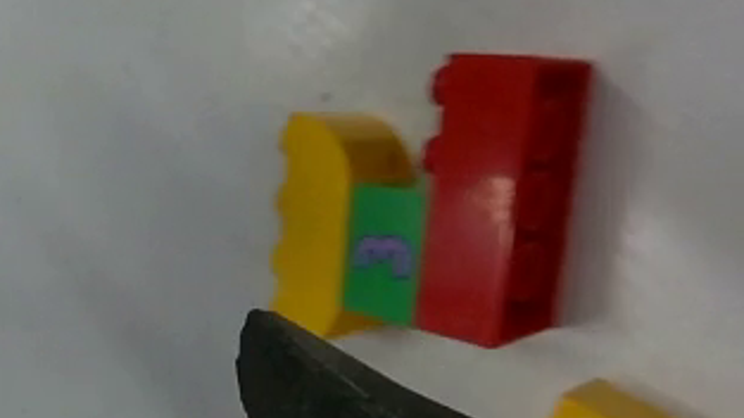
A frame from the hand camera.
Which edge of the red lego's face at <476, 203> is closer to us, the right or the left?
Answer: Right.
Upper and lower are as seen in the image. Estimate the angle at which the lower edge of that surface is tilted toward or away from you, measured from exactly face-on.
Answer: Away by 5°.
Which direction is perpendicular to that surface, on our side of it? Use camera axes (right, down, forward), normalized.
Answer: x=-0.49, y=0.08, z=-0.87
